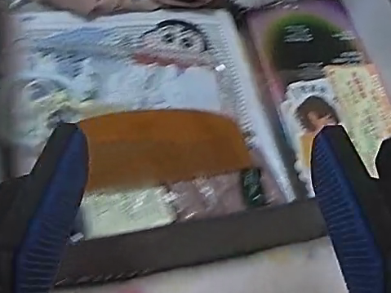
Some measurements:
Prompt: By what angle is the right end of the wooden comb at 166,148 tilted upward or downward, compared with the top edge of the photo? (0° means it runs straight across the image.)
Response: 2 deg upward

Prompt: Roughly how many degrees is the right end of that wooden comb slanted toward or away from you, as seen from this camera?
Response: 21 deg away from me

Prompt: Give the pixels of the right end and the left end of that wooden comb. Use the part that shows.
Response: 254,143 and 79,150

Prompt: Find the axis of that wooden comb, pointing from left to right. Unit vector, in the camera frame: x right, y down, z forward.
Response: [0.92, -0.05, 0.40]

